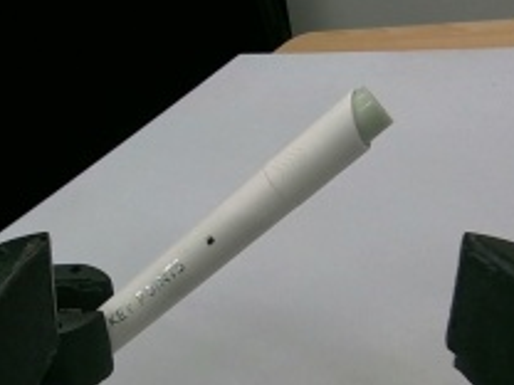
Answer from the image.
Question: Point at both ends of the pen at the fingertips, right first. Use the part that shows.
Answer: (381, 104) and (98, 337)

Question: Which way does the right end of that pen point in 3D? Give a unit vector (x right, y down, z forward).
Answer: x=0.73, y=-0.62, z=-0.29

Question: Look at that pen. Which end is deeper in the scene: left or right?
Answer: Left.

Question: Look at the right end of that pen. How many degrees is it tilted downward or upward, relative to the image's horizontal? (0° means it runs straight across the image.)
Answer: 39 degrees up.

